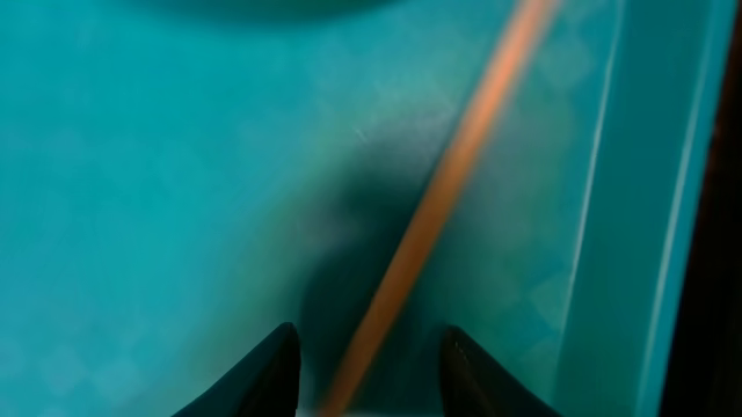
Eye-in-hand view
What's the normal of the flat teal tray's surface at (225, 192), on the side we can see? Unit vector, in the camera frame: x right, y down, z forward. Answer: x=-0.07, y=0.01, z=-1.00
